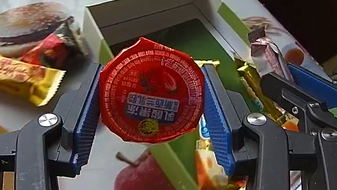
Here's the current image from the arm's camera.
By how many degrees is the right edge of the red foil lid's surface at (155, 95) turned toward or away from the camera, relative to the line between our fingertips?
away by 2°
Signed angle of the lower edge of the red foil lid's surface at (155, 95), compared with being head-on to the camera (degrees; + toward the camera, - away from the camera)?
-9
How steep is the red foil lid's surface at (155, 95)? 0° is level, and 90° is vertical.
37°
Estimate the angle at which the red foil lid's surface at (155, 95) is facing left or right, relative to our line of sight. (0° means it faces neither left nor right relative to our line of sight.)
right by 4°
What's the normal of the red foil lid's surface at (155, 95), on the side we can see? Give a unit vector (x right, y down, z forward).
[0.12, 0.15, -0.98]
